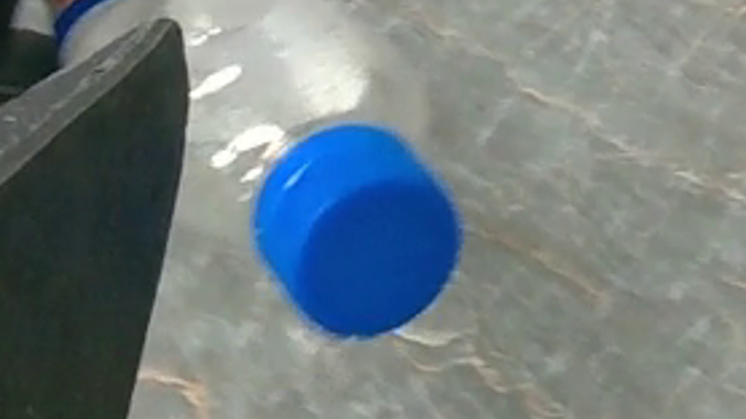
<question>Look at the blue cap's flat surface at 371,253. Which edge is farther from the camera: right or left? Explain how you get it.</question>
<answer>Normal (right, down, forward): [0.26, 0.43, -0.86]
Result: Right</answer>
